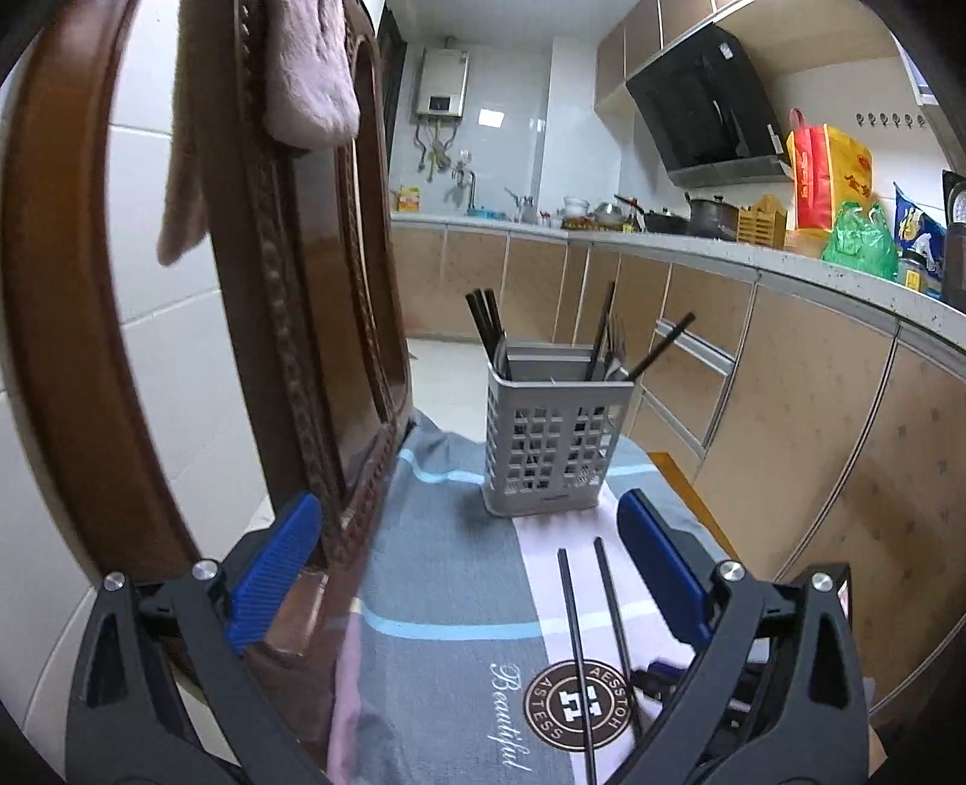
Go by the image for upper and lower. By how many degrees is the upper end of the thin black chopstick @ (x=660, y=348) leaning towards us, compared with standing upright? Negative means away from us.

5

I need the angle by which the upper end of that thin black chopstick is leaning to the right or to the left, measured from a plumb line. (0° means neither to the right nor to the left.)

to the right by 31 deg

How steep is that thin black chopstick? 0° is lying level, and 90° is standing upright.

59 deg

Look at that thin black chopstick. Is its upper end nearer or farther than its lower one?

nearer

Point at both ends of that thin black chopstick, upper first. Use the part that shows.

(x=693, y=313) and (x=626, y=382)

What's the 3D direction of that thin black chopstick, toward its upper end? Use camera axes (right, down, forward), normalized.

(0.48, -0.62, -0.62)

